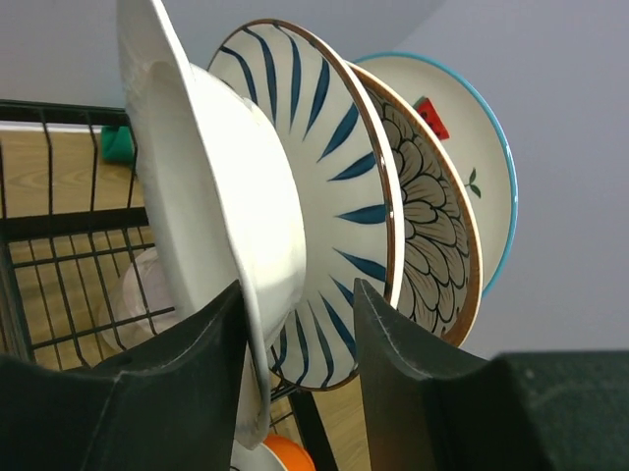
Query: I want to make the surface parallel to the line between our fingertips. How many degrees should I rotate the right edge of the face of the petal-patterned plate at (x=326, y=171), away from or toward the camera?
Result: turn it 52° away from the camera
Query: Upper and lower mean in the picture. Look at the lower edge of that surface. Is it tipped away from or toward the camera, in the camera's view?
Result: away
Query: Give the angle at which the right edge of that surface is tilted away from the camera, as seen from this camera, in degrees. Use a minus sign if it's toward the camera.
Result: -51
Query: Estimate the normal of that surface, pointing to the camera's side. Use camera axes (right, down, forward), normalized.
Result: x=-0.79, y=0.20, z=-0.58
